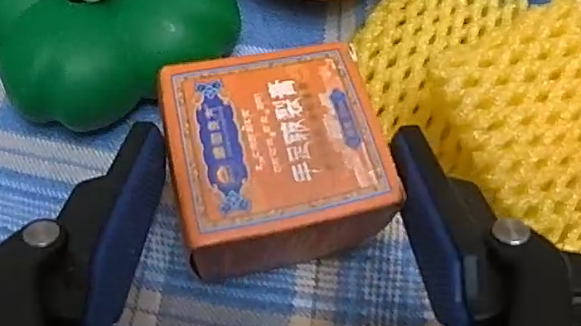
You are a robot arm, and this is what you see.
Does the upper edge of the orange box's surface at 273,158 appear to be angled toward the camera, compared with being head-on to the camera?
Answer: No.
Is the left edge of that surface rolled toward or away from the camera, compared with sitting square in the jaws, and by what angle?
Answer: Toward the camera by 3°.
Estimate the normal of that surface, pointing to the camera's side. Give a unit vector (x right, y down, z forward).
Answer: x=0.08, y=-0.33, z=-0.94
